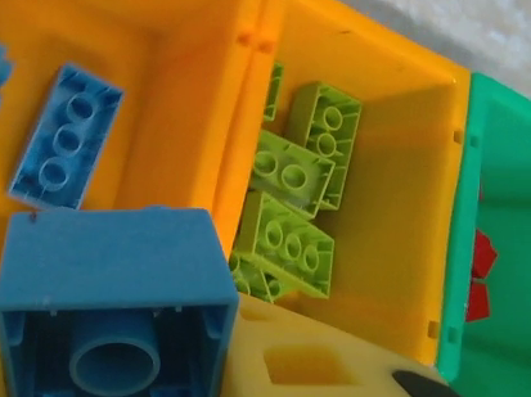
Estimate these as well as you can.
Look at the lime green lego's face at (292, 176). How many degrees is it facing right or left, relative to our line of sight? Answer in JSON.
{"direction": "right", "degrees": 26}
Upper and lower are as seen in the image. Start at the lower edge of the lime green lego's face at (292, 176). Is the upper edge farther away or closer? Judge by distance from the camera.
Farther away.
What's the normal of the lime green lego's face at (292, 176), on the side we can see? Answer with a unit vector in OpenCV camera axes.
x=0.40, y=-0.09, z=-0.91
